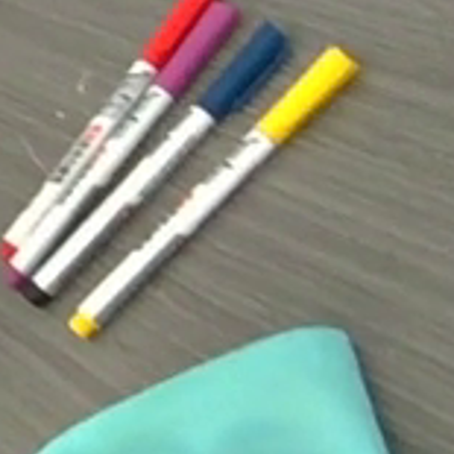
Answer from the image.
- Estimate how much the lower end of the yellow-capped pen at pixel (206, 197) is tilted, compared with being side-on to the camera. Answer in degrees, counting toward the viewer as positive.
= 2
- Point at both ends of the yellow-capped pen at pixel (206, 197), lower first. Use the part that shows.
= (73, 331) and (349, 54)
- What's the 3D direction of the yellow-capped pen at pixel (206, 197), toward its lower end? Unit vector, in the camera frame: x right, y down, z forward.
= [-0.68, 0.74, -0.03]
